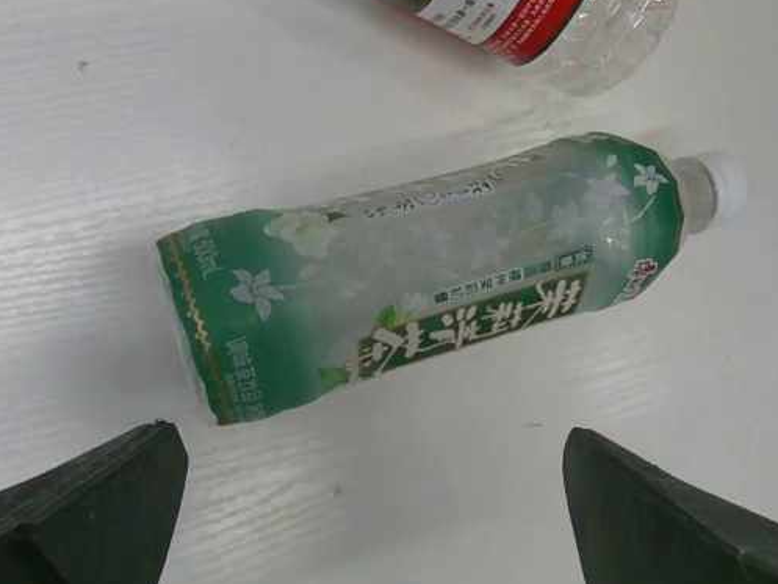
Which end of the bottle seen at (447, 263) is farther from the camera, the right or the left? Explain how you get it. Ends: left (178, 347); right (742, 172)
Axis, right to left (right, down, forward): x=-0.91, y=0.28, z=-0.30
Result: The right end
